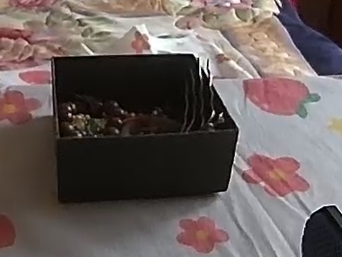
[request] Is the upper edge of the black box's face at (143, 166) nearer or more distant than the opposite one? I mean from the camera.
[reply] nearer
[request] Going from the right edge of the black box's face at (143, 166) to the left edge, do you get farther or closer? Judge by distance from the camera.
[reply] closer
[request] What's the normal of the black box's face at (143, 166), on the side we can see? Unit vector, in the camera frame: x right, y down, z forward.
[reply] x=0.21, y=0.56, z=-0.80
